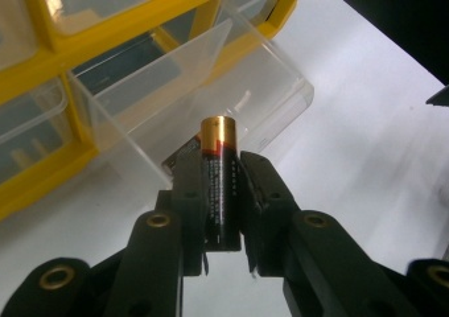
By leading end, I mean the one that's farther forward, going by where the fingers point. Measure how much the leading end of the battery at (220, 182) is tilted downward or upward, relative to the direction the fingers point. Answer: upward by 64 deg
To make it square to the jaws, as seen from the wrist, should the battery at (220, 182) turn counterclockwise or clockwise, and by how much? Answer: turn it clockwise by 2 deg
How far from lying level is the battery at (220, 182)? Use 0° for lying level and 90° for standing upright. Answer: 13 deg
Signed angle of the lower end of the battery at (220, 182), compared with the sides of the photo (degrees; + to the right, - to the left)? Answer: 3
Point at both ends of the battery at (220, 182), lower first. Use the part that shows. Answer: (223, 250) and (217, 116)
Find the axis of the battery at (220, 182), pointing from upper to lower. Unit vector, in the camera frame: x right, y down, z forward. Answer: [0.05, 0.99, -0.15]
